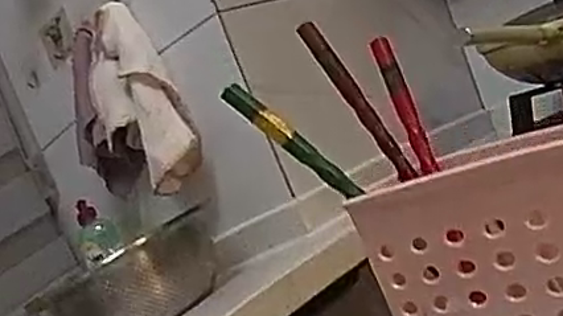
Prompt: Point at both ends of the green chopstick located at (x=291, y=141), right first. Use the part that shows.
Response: (x=359, y=197) and (x=224, y=87)

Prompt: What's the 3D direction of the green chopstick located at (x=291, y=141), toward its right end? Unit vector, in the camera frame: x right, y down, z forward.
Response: (0.75, 0.65, -0.04)

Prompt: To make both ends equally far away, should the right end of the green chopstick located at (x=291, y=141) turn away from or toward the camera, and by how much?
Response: Turn it 3 deg away from the camera.

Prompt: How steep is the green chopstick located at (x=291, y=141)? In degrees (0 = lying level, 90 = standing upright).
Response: 65 deg.

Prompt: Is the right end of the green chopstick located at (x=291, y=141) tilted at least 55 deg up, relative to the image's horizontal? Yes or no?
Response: No.

